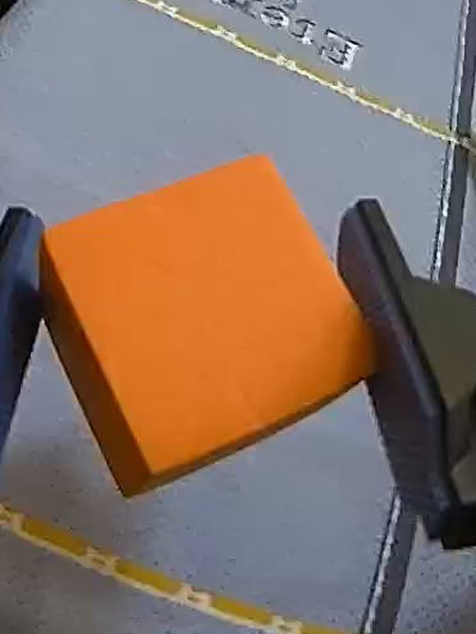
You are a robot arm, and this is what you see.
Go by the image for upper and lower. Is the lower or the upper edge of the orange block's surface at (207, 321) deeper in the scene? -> upper
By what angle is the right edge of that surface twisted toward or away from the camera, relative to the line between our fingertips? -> 7° away
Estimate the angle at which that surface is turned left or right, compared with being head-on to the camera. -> 9° right
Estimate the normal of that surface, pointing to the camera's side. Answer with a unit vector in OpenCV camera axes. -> (0.17, -0.43, -0.89)
